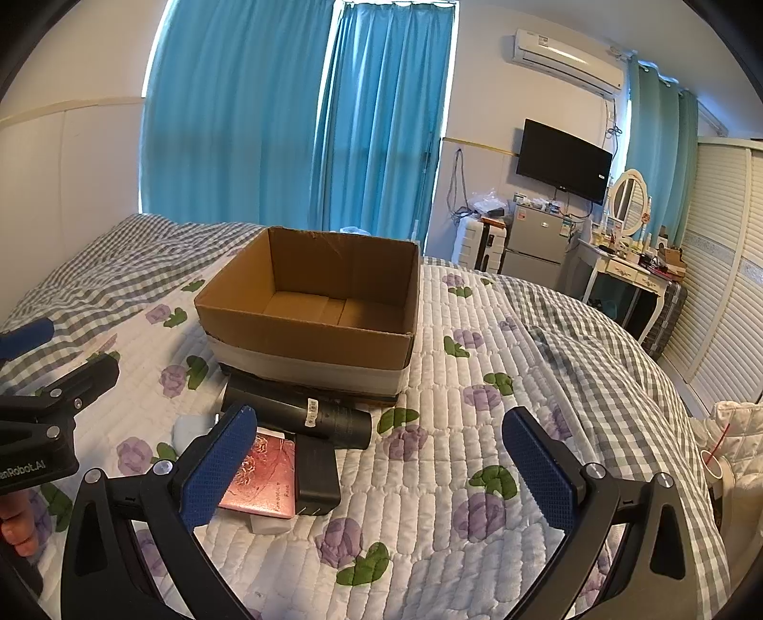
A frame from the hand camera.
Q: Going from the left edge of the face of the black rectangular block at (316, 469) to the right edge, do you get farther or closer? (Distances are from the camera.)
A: Farther
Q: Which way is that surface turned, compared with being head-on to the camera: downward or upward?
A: Upward
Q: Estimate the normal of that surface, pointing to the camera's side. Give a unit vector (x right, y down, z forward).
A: [0.38, -0.83, -0.41]
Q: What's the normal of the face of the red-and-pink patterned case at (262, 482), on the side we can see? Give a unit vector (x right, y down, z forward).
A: [0.30, -0.78, -0.56]
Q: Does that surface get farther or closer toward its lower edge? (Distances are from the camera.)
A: Closer
